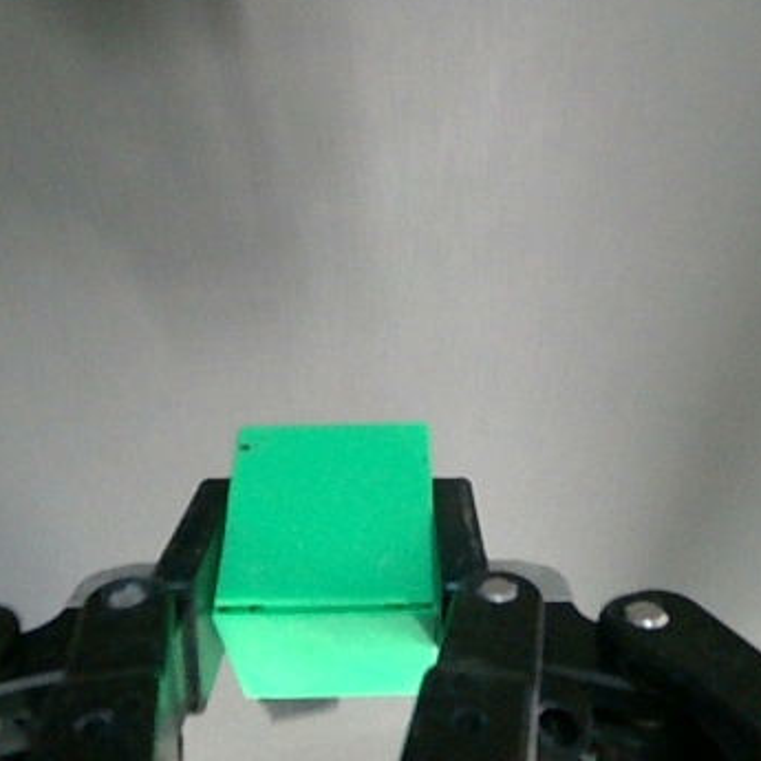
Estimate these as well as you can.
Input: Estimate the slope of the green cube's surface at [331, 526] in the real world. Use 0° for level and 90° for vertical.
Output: 86 degrees
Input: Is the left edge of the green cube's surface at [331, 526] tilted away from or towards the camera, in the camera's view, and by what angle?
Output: Away from the camera by 5 degrees
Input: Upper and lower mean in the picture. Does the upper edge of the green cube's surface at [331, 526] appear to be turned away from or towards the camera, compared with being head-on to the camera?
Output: Away from the camera
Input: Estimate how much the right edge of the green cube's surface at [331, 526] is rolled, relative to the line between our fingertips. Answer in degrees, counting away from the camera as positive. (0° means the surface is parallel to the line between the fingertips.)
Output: 0
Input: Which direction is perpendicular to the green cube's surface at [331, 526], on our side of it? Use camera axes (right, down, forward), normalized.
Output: [-0.03, -0.66, -0.75]
